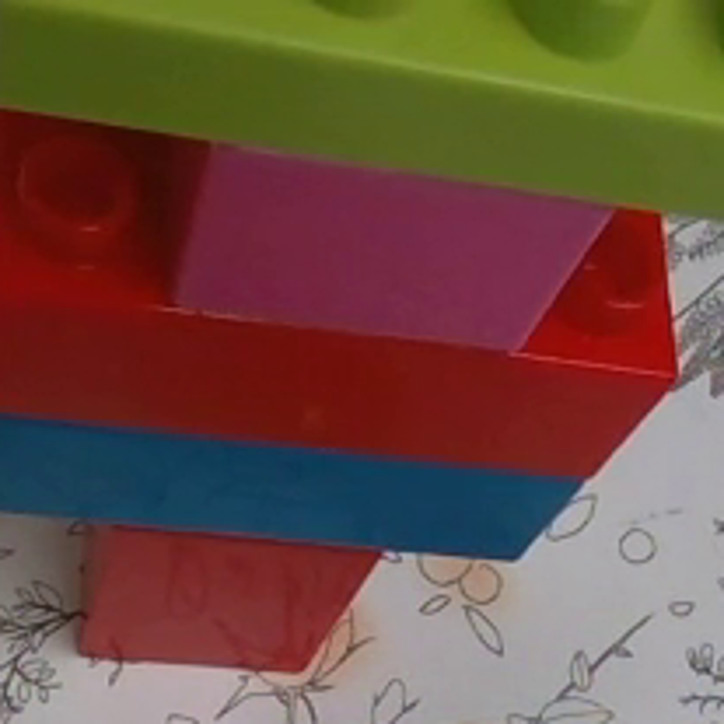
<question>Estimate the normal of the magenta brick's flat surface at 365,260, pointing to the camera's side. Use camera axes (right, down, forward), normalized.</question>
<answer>(0.03, 0.81, -0.58)</answer>
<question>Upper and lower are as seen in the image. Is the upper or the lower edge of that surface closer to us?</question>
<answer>upper</answer>
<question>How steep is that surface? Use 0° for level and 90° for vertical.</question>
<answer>89°</answer>
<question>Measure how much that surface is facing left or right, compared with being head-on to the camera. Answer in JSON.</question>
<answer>{"direction": "right", "degrees": 3}</answer>
